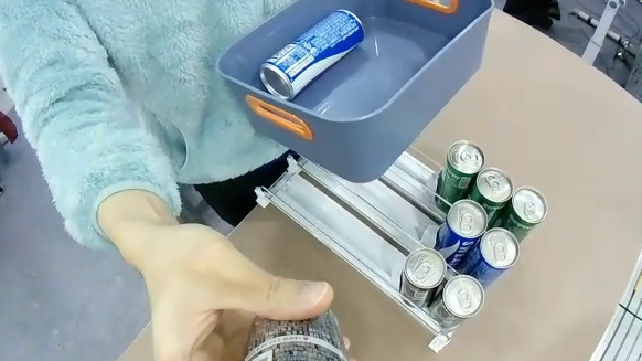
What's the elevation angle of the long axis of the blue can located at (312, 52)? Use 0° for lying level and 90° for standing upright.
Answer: 1°
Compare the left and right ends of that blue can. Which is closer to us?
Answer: left
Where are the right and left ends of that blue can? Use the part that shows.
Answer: (356, 16) and (269, 91)
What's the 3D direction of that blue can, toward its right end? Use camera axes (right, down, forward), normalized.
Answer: [0.62, -0.70, 0.34]
